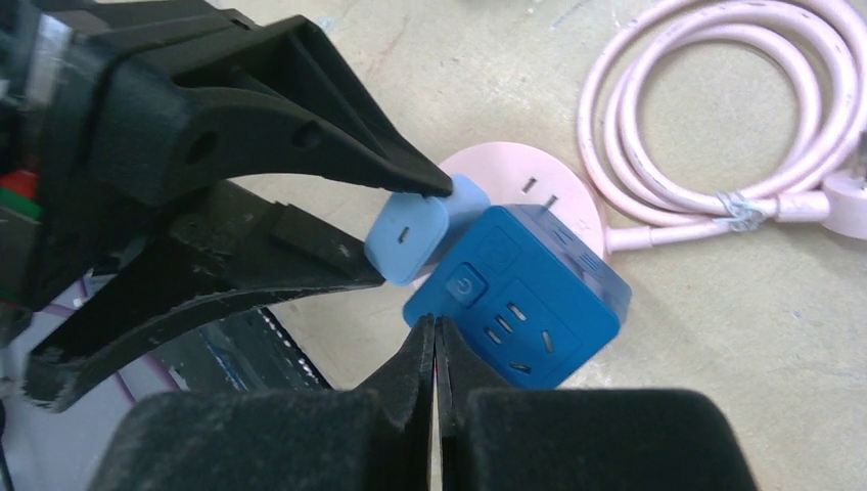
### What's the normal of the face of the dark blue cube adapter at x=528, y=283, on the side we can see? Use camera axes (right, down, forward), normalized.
x=-0.42, y=0.03, z=-0.91

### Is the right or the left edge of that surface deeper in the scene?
Left

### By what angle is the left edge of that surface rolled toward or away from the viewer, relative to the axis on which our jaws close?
24° away

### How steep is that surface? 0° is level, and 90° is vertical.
2°

